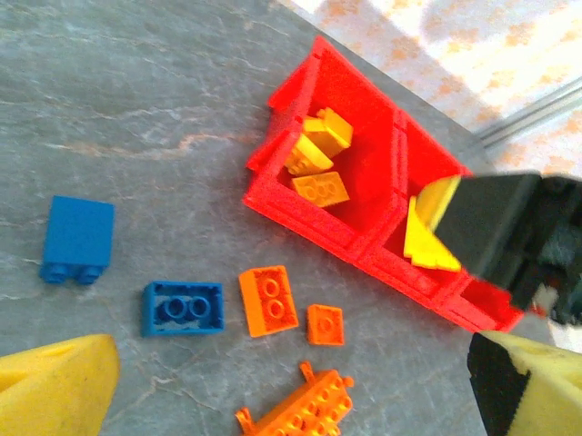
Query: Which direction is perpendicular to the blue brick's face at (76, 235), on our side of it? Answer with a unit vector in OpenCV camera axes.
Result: (0.60, -0.37, -0.71)
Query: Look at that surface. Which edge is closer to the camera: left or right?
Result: left
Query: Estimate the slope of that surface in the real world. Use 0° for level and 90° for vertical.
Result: 0°
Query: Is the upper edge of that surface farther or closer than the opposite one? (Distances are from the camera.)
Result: farther
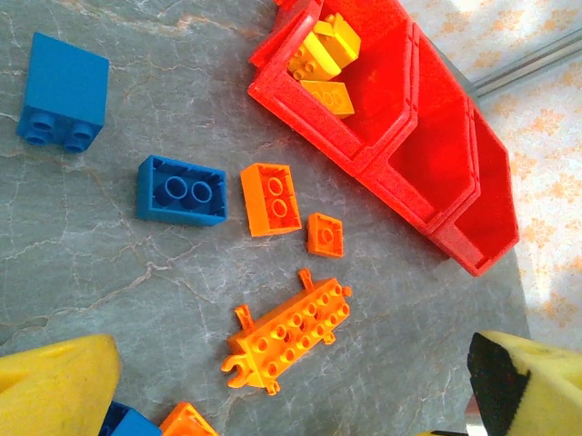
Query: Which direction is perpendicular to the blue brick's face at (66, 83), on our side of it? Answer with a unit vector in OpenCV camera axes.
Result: (0.67, -0.24, -0.70)
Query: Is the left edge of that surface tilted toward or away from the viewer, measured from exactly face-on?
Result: toward
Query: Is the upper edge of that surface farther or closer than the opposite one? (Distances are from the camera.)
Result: farther
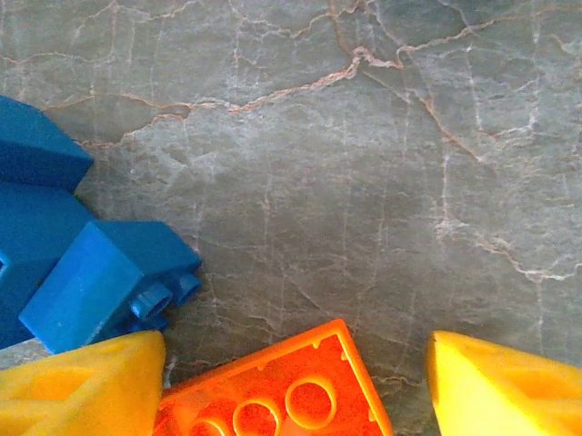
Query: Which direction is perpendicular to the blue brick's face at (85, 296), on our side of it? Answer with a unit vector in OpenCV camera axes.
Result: (-0.17, 0.00, -0.99)
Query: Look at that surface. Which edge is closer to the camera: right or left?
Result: right
